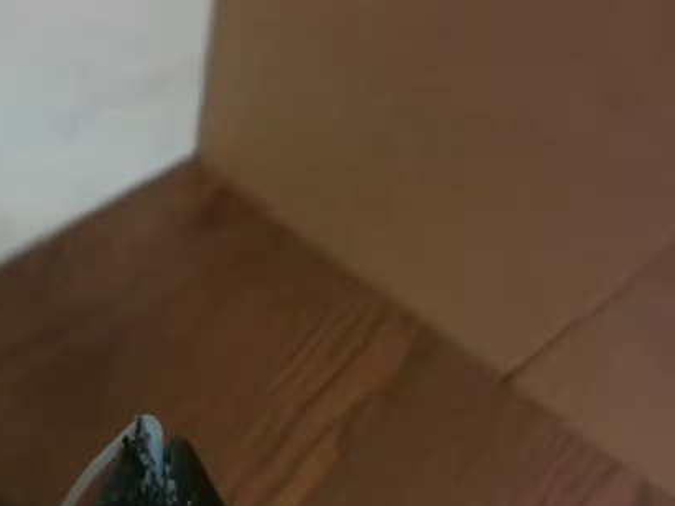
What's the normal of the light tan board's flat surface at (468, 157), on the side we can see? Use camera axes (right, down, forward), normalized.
(-0.52, 0.45, -0.73)
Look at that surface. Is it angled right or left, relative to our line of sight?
left
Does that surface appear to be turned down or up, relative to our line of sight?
down
